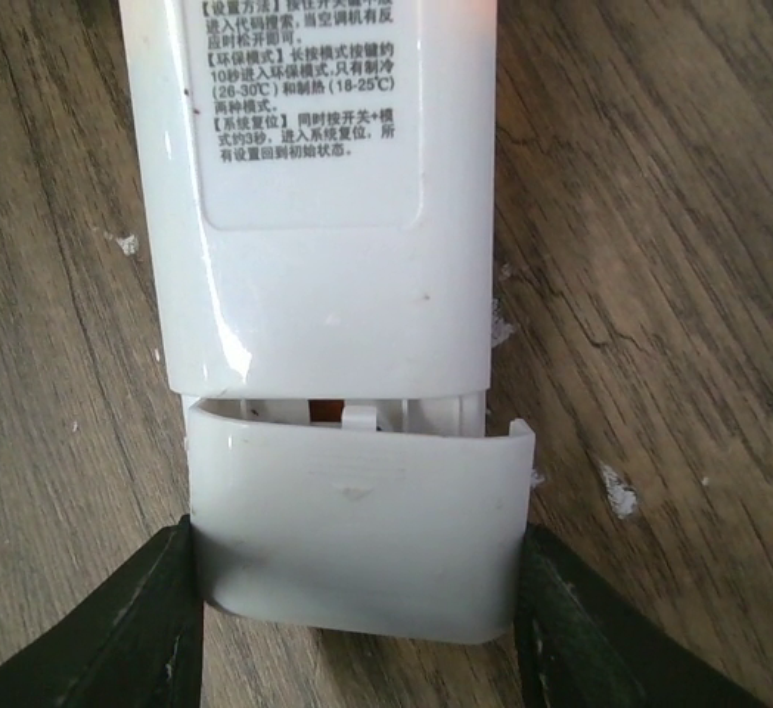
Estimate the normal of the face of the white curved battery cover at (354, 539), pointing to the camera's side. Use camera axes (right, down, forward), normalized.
x=-0.07, y=0.14, z=-0.99
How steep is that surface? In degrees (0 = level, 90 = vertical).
15 deg
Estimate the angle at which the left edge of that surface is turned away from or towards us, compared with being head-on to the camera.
8 deg away
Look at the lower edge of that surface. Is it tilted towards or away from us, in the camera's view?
Away
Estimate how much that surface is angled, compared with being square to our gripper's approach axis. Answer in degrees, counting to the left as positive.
5
